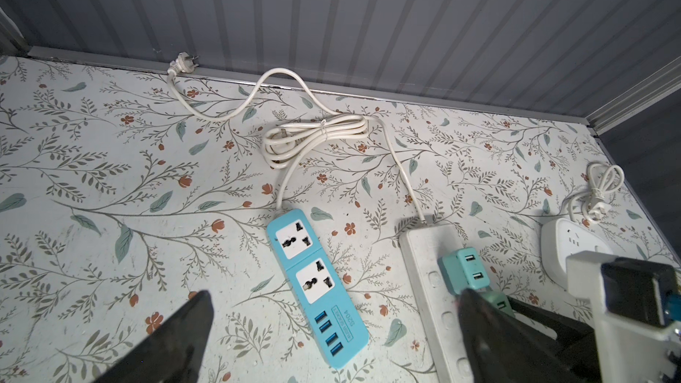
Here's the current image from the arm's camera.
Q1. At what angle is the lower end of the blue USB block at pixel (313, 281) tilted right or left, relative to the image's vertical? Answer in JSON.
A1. {"direction": "right", "degrees": 28}

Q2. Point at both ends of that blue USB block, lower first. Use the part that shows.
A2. (354, 358) and (279, 216)

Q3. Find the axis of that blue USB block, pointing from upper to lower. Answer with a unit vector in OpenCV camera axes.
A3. (0.55, 0.80, -0.24)

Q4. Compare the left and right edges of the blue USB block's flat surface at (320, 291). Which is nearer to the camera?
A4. the left edge

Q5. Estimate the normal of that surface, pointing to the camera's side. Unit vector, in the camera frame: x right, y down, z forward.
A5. (0.22, -0.41, -0.89)

